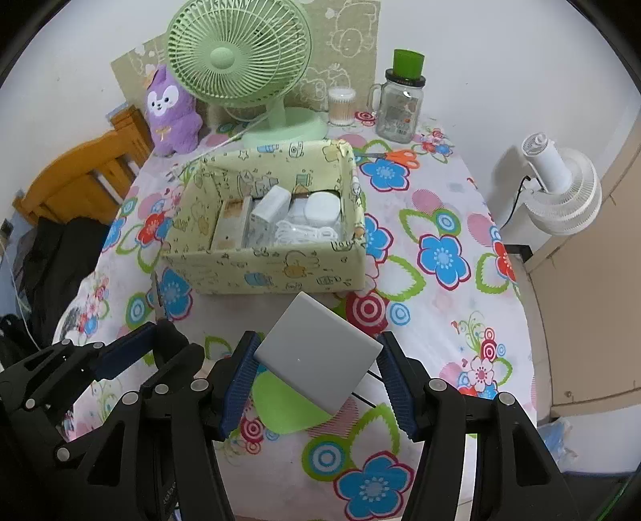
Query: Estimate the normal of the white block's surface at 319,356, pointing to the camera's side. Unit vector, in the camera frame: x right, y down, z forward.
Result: (-0.05, -0.37, -0.93)
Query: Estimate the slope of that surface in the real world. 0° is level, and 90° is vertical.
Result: 7 deg.
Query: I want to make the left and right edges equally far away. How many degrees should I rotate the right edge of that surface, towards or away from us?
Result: Turn it away from us by 3 deg.
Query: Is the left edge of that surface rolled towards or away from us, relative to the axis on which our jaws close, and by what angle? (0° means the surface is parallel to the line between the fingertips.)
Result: Away by 3 deg.
